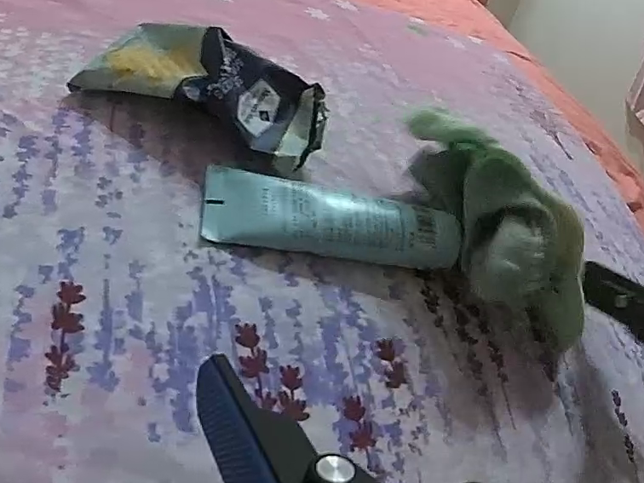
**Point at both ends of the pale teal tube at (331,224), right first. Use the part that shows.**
(459,250) and (201,201)

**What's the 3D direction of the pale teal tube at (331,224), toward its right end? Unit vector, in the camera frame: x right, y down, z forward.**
(0.96, 0.17, 0.20)

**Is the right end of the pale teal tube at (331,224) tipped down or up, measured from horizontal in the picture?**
Down

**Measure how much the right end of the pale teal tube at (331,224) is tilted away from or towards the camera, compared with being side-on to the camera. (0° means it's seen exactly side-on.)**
13 degrees away from the camera

